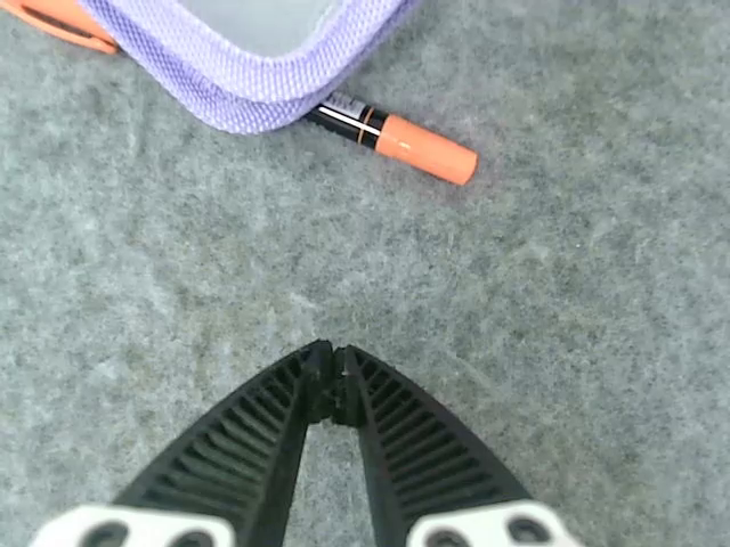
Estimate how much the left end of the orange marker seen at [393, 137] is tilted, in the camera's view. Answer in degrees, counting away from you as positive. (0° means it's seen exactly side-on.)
12

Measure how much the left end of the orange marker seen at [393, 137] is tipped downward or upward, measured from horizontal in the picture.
25 degrees up

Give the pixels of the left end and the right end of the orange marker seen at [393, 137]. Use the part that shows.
[312, 99] and [473, 173]

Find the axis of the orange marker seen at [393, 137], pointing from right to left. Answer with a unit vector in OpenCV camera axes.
[-0.89, -0.44, 0.14]

